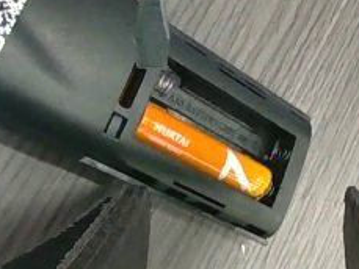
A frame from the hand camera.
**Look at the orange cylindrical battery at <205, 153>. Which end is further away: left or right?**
Right

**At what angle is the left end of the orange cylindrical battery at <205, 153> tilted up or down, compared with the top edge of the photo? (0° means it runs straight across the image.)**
Up by 28°

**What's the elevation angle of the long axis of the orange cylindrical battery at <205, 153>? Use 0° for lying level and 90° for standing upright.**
0°

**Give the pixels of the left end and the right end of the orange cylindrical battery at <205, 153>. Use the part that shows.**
<139, 118> and <271, 188>

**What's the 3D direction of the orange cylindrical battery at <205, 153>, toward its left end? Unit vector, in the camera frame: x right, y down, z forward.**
[-0.77, -0.42, -0.47]

